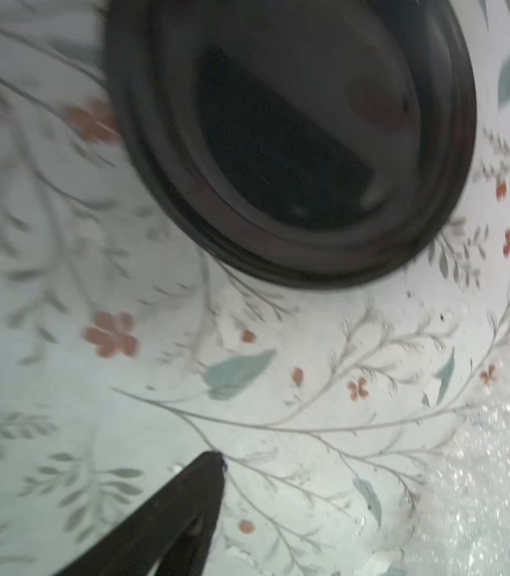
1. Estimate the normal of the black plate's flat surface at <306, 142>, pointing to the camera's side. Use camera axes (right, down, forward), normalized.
(0.00, 0.16, -0.99)
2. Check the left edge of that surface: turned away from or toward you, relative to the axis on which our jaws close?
toward me
